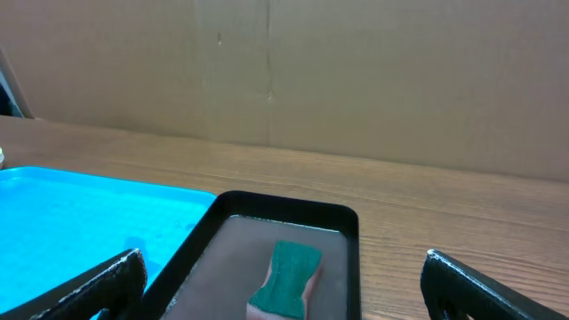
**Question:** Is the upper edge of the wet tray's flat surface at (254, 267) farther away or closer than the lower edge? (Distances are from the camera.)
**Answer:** Farther away

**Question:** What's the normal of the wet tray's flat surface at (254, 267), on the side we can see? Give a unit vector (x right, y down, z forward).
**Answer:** [0.03, -0.90, -0.44]

